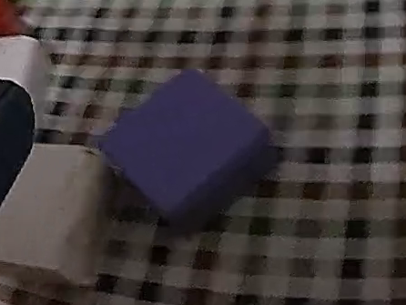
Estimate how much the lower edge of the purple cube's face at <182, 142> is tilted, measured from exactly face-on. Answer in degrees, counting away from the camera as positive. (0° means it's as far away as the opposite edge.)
-29
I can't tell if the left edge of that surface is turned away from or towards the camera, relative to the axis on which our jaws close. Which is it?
away
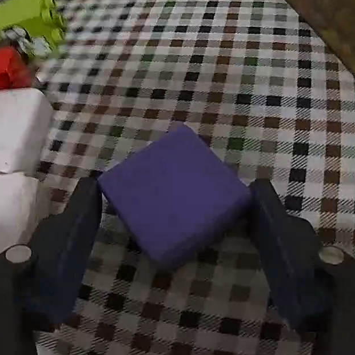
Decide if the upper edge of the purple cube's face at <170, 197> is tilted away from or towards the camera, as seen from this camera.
away
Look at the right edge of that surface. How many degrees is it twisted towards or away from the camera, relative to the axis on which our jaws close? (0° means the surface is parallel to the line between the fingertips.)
7 degrees towards
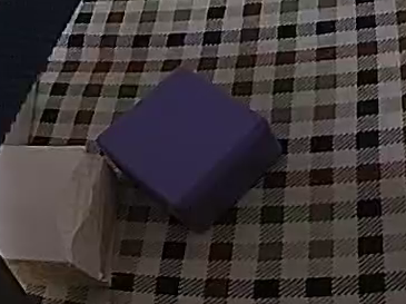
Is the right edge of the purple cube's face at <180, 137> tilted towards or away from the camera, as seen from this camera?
towards
